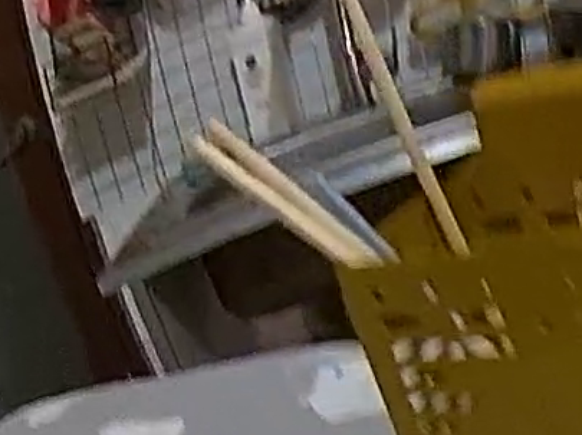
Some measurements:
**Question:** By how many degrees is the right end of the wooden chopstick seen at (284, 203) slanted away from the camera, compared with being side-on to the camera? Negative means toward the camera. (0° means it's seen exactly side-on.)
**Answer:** 10

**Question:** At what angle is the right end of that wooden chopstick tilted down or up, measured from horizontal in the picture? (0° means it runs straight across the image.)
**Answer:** 38 deg down

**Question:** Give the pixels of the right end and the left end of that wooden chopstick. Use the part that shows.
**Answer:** (372, 269) and (199, 136)

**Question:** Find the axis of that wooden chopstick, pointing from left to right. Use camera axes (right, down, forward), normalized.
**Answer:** (0.79, 0.58, 0.19)

